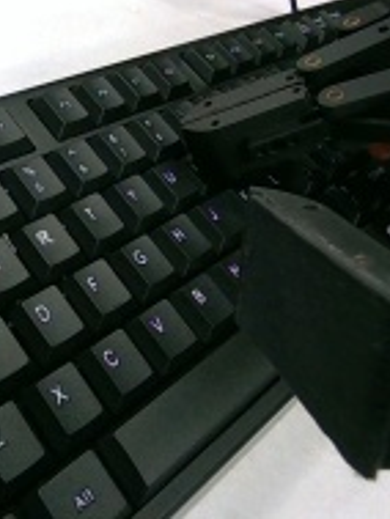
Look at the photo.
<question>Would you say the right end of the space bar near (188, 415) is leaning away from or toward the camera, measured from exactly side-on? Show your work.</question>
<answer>Ends: right (260, 354); left (116, 477)
Axis, left to right (right, down, forward): (0.58, -0.38, 0.72)
Result: Away.</answer>
